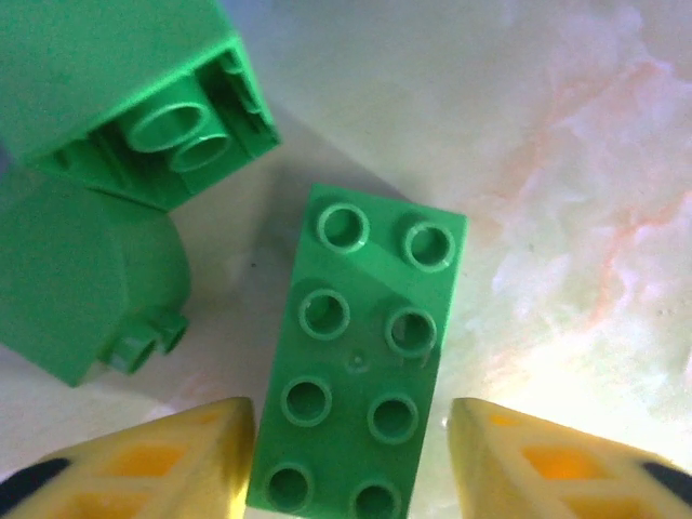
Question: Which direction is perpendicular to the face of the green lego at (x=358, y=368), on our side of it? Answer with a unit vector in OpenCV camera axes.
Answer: [0.03, -0.01, -1.00]

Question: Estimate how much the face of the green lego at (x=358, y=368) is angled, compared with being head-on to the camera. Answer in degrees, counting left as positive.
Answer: -3

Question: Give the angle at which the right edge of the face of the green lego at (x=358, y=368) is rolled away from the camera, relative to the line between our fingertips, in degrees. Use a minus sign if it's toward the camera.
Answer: 3

